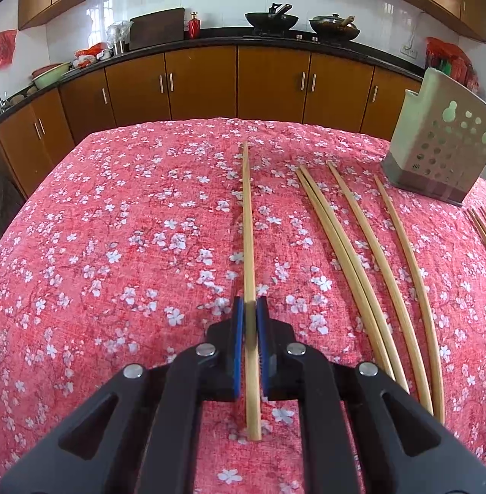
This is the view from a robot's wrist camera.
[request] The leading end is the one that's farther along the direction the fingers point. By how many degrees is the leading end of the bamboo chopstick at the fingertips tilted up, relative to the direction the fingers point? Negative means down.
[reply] 36
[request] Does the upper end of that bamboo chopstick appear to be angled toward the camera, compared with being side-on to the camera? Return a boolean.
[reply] False
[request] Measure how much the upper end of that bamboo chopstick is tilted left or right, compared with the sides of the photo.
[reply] Left by 2 degrees.
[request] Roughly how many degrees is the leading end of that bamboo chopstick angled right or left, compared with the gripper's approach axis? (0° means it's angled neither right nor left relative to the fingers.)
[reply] Left by 1 degree.
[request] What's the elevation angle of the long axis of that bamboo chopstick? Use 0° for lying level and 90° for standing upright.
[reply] 1 degree.
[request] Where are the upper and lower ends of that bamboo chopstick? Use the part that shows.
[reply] (245, 142) and (254, 440)
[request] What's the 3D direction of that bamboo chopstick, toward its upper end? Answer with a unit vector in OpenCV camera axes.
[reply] (-0.01, -0.77, 0.64)
